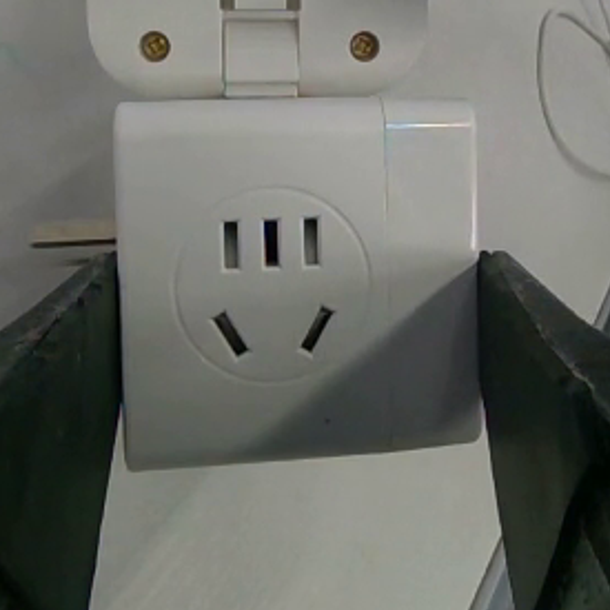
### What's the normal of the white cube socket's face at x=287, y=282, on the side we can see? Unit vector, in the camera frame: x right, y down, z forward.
[0.11, 0.15, -0.98]

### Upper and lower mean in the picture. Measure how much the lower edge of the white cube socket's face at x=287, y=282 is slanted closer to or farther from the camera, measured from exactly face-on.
Farther by 7 degrees.

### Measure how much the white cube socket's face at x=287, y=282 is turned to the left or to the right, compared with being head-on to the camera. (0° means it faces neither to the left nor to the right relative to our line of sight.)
Right by 5 degrees.

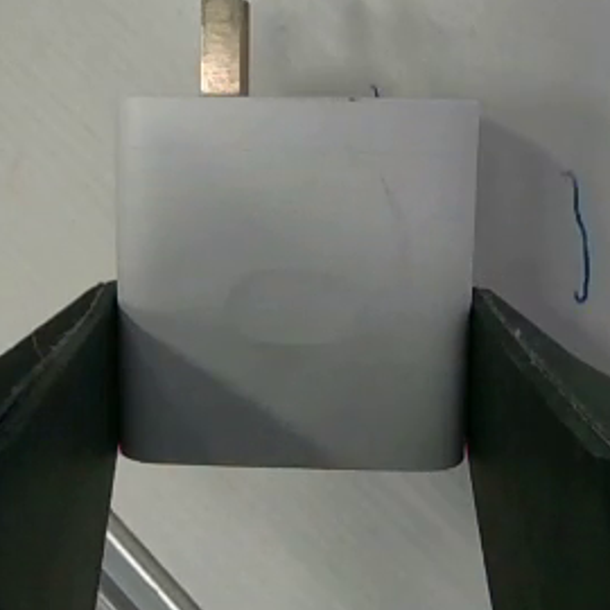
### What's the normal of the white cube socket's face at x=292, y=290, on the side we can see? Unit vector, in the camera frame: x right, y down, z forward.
[-0.03, 0.20, -0.98]

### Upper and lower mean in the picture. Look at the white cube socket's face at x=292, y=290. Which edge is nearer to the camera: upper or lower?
Upper.

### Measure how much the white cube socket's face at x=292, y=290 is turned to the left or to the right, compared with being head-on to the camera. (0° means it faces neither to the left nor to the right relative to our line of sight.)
Left by 3 degrees.

